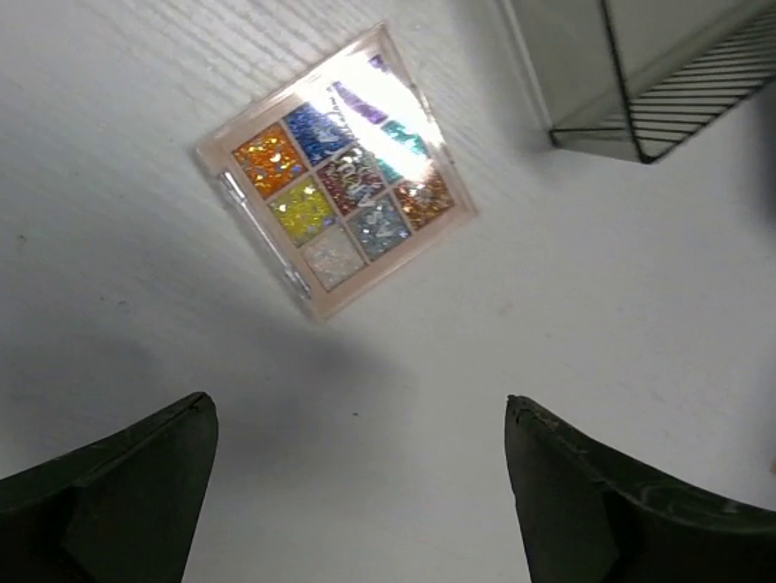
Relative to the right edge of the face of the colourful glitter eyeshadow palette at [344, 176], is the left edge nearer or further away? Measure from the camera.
Nearer
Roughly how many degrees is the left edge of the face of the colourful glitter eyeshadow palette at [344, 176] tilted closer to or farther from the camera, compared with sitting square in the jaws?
Closer to the camera by 18°
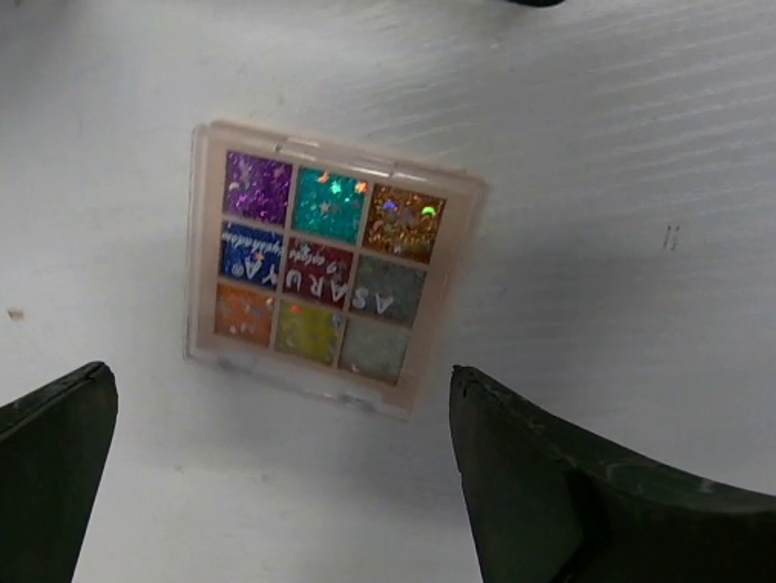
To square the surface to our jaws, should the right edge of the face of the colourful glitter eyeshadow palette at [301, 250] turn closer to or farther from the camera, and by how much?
Turn it farther from the camera by 16°
